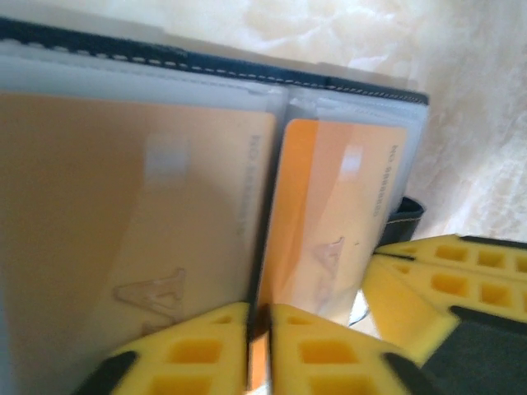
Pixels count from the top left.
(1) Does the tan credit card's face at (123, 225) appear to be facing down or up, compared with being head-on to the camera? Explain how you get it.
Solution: Normal (right, down, forward): x=0.63, y=0.31, z=-0.71
Result: down
